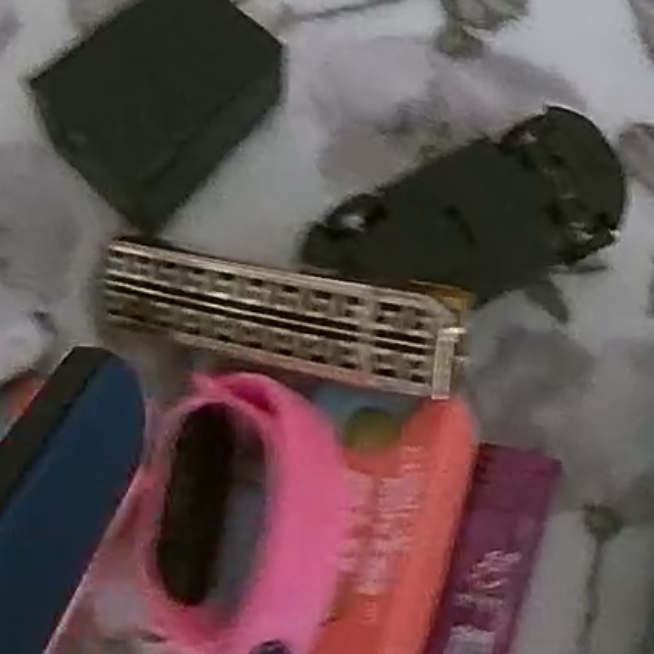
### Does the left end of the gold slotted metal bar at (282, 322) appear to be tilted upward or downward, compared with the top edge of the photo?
up

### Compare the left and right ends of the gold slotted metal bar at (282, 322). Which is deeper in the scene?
left

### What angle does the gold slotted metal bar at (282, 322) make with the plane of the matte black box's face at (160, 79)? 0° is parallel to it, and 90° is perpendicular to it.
23 deg

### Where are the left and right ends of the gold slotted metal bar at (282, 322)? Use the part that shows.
(98, 276) and (468, 361)

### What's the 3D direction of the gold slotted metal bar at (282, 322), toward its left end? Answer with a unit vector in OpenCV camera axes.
x=-0.90, y=-0.19, z=0.40

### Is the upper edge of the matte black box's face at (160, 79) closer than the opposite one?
no

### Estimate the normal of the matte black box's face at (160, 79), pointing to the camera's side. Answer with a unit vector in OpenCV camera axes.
x=0.09, y=-0.32, z=-0.94

